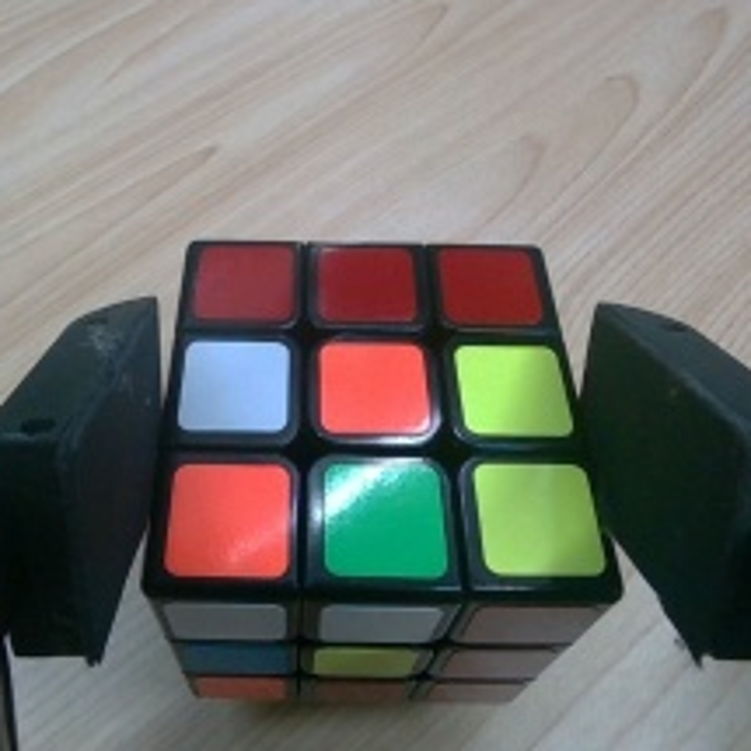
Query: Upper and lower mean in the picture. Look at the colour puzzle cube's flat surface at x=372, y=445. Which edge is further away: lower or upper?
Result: upper
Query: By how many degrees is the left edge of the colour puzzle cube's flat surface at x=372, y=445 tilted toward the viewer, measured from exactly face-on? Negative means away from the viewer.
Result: 6
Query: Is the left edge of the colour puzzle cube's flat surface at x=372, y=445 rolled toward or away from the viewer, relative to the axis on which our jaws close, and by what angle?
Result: 1 degree toward
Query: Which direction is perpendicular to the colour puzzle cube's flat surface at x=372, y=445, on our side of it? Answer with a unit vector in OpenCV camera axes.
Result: (0.10, -0.51, -0.86)
